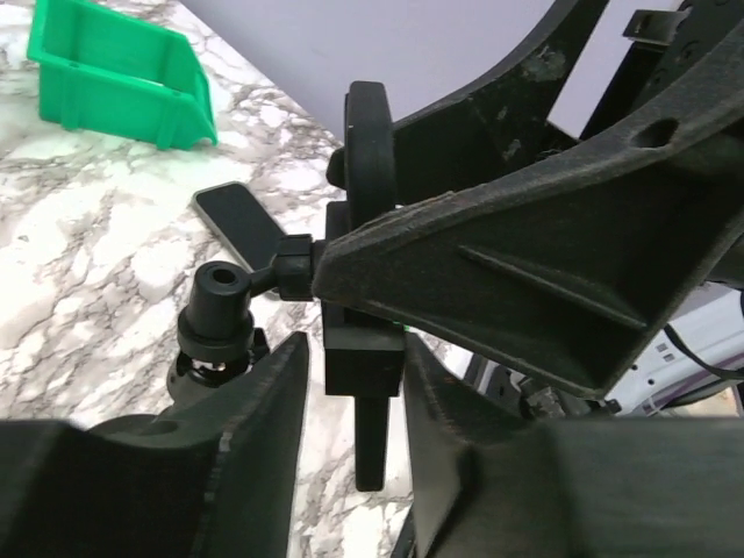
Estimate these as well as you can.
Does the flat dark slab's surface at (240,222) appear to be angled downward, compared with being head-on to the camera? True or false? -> false
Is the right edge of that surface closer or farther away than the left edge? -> farther away
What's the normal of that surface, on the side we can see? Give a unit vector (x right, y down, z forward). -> (0.50, -0.55, -0.67)
